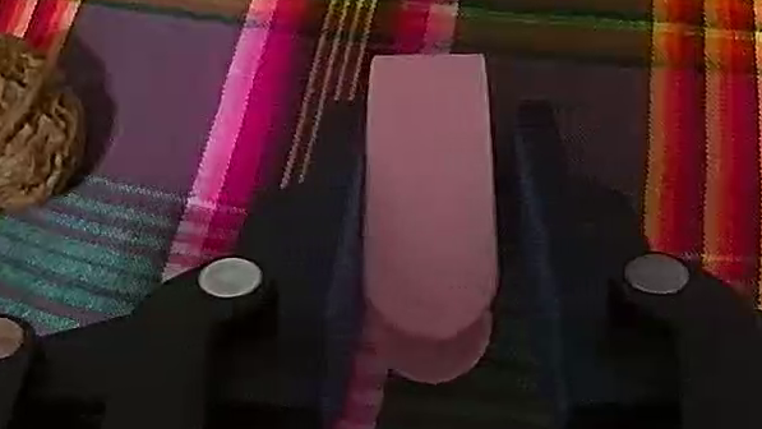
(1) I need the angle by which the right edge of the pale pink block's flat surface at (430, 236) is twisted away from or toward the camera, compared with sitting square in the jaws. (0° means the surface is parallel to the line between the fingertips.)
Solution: toward by 1°
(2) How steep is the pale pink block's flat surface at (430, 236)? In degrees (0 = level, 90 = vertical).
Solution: 1°
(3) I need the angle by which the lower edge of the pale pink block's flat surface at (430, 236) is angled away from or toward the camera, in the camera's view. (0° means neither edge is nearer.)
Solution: toward by 15°
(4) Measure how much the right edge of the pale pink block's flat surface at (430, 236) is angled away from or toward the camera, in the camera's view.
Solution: toward by 1°
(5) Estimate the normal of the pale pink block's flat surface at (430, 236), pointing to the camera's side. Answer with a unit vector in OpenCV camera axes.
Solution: (-0.08, -0.28, -0.96)
